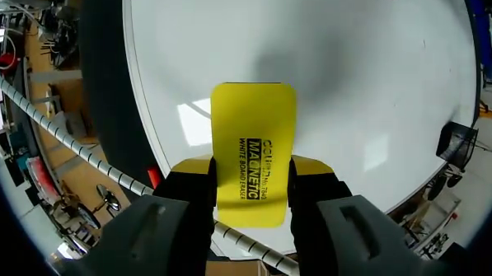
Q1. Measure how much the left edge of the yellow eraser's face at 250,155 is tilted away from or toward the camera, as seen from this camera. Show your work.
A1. Normal (right, down, forward): [-0.04, 0.29, -0.95]
Result: 1° away

